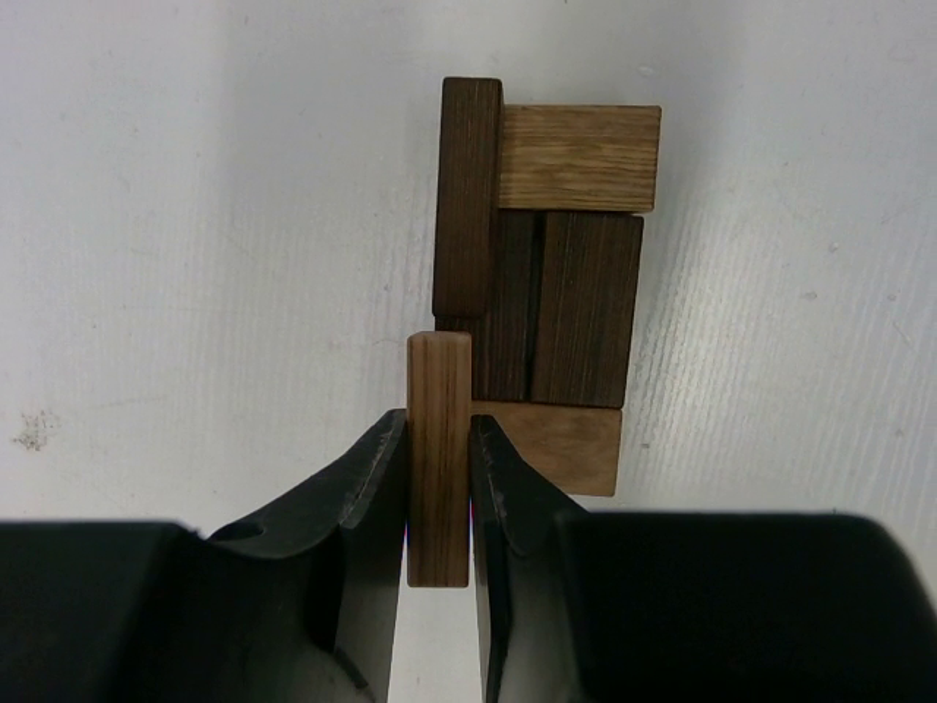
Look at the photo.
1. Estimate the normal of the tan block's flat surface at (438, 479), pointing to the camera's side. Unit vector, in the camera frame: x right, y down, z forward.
x=0.04, y=0.04, z=-1.00
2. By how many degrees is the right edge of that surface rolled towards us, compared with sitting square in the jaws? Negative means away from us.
-2
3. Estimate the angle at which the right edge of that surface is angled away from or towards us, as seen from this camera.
0°
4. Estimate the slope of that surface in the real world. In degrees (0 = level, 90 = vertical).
11°
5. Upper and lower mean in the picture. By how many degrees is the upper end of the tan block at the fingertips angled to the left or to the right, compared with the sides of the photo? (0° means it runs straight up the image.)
to the left by 2°
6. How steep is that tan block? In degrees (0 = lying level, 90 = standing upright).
8°
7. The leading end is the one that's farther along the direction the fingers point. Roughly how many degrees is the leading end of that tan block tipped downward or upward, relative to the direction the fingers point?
upward by 43°
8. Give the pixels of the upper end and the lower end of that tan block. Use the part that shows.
(437, 331) and (443, 588)
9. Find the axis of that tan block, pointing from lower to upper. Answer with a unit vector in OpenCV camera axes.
x=-0.02, y=-1.00, z=-0.04
